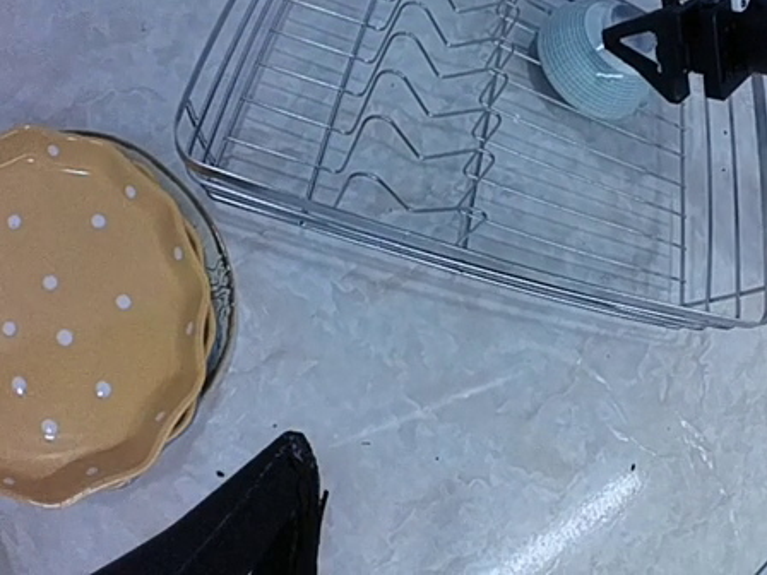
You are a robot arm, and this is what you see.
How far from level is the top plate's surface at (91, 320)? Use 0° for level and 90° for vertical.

9 deg

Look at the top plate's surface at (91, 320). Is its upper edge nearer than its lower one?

no

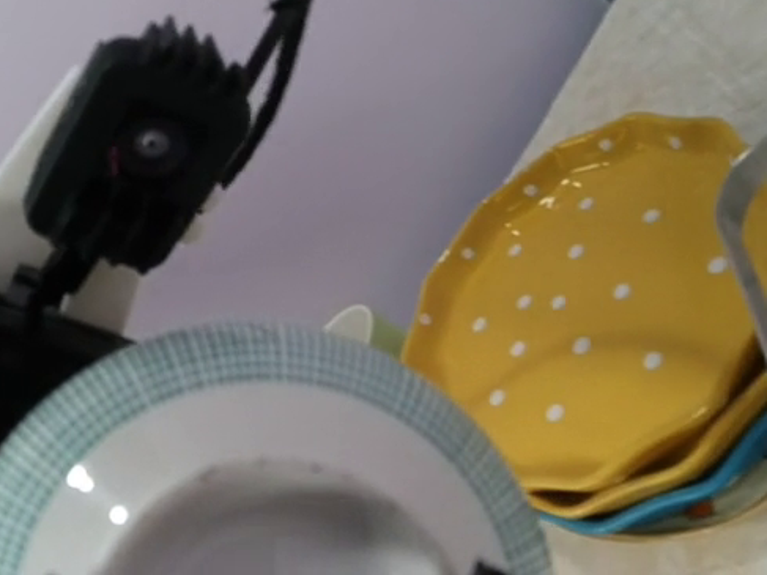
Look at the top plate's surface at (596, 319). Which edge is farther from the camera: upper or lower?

upper

